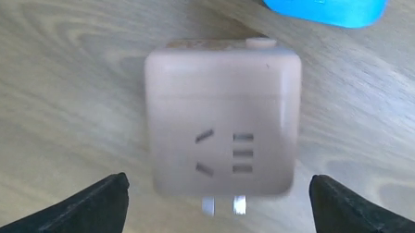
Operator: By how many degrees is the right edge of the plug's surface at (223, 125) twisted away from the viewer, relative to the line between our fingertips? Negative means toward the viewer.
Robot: 2
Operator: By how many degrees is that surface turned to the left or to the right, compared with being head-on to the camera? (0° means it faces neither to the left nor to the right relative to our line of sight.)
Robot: 0°
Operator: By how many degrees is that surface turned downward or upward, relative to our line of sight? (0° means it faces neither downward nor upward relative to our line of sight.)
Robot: downward by 16°
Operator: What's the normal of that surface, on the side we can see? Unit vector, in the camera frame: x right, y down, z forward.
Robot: (-0.04, 0.26, -0.97)
